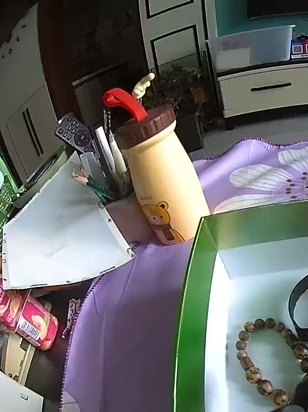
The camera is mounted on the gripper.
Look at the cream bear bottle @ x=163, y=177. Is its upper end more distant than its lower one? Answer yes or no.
No.
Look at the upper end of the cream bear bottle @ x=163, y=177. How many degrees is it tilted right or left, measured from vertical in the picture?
19° left.
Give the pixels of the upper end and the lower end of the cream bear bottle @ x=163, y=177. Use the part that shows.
x=143, y=112 and x=188, y=240
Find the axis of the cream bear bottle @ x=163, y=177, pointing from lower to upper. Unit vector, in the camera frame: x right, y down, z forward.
x=-0.41, y=-0.82, z=-0.39
